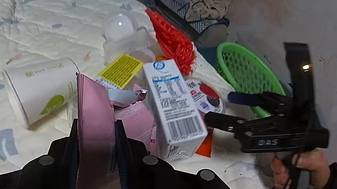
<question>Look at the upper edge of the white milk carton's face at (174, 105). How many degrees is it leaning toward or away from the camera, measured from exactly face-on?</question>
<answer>31° away</answer>
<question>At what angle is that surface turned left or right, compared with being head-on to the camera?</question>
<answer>4° right</answer>
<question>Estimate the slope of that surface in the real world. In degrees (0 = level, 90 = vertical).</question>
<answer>21°</answer>
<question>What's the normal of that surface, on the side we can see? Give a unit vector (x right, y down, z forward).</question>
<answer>(0.03, -0.57, -0.82)</answer>
